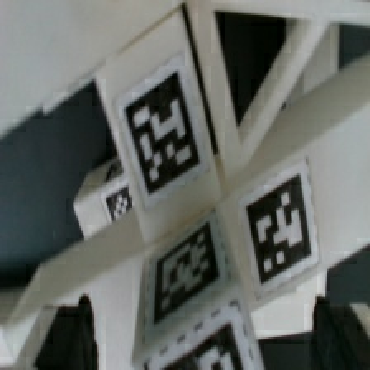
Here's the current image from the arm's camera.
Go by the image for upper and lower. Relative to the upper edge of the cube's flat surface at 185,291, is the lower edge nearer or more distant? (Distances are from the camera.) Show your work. Normal (right, down, forward): (-0.40, -0.85, -0.33)
Result: Nearer
